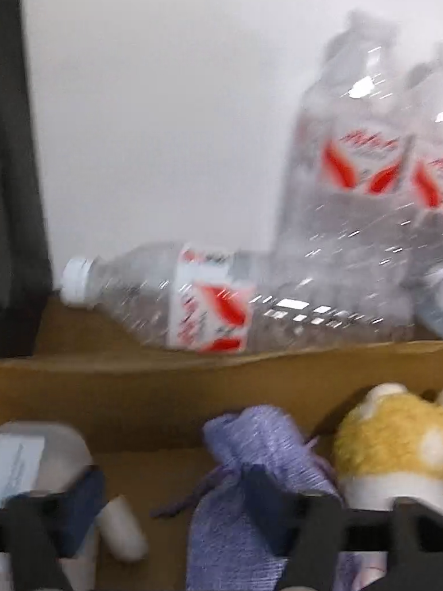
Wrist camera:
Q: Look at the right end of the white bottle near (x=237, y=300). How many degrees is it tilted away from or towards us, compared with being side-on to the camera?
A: 0°.
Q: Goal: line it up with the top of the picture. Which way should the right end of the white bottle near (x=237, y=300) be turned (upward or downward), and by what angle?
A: Turn it up by 5°.
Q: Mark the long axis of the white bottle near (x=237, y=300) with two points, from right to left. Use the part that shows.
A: (x=412, y=321) and (x=60, y=288)
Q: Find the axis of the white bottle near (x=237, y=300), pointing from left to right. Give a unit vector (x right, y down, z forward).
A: x=1.00, y=0.08, z=-0.04
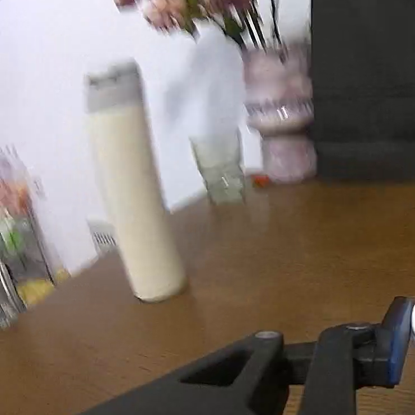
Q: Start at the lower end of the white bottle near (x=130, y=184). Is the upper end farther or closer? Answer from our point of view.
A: Closer.
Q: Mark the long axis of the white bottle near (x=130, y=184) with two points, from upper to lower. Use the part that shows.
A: (x=113, y=65) and (x=162, y=299)
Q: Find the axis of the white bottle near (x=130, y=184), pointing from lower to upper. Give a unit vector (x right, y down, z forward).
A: x=-0.21, y=-0.93, z=-0.29
